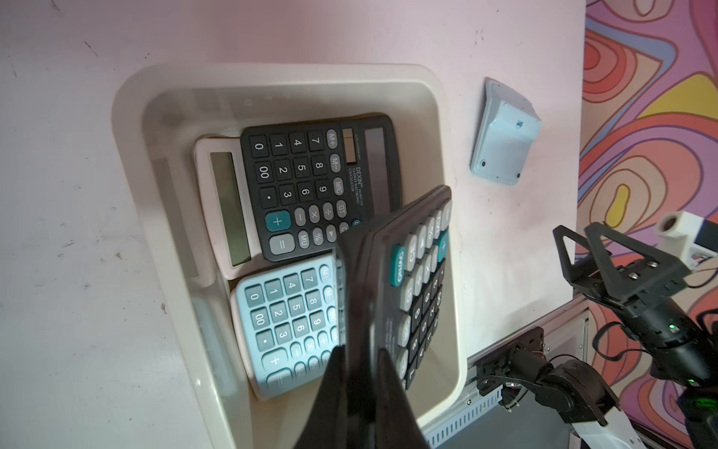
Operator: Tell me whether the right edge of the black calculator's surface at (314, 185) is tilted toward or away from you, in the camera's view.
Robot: Away
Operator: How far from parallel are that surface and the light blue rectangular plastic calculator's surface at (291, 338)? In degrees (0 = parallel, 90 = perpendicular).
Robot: 3 deg
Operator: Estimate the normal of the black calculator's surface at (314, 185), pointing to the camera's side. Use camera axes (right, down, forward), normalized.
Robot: x=0.33, y=0.17, z=-0.93
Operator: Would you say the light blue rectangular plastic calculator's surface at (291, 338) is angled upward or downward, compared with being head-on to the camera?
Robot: Down
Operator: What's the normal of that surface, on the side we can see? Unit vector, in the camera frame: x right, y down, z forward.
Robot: x=0.38, y=0.16, z=-0.91
